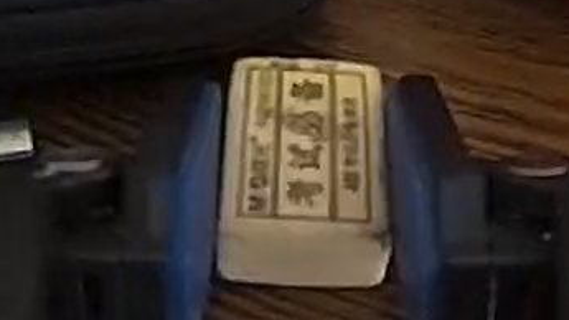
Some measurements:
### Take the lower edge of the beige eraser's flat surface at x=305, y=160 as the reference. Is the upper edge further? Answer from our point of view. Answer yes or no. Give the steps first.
Normal (right, down, forward): [0.00, -0.53, -0.85]
Result: Yes

